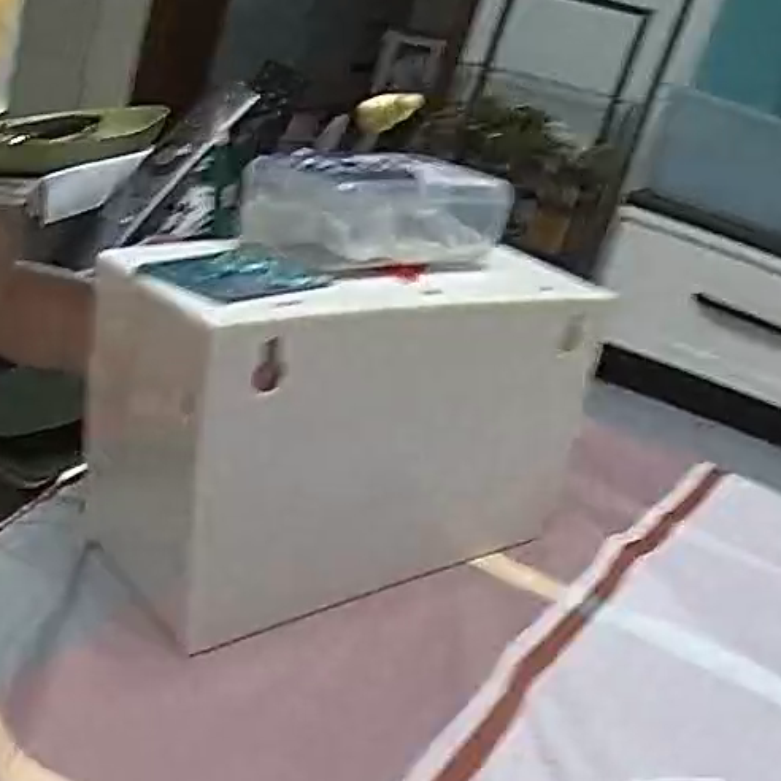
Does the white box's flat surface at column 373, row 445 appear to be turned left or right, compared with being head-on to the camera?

Right.

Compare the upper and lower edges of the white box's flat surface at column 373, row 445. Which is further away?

The lower edge.

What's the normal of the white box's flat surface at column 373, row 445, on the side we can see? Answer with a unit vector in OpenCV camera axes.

[0.60, 0.38, -0.70]

